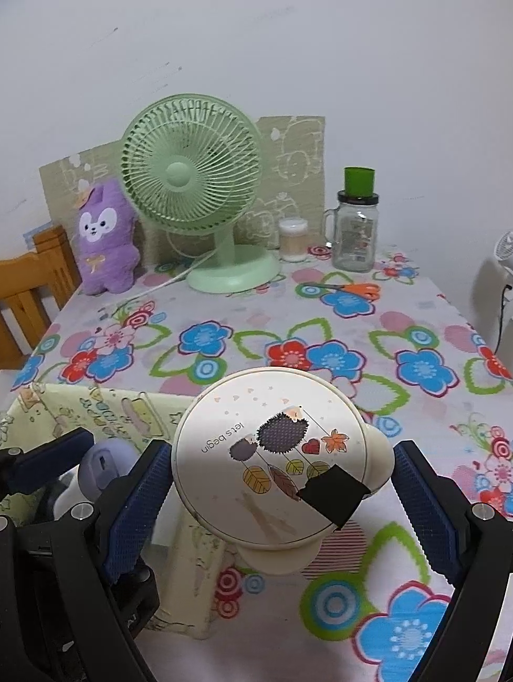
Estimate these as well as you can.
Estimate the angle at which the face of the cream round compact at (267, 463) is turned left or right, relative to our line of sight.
left by 3°
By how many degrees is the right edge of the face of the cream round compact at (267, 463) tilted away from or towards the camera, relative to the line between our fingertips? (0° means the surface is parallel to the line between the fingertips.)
towards the camera by 1°
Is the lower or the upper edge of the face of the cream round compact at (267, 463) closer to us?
the lower edge
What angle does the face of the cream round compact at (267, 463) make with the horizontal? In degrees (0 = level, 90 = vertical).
10°
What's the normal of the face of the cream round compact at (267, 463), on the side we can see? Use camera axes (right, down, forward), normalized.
x=-0.07, y=-0.67, z=-0.74
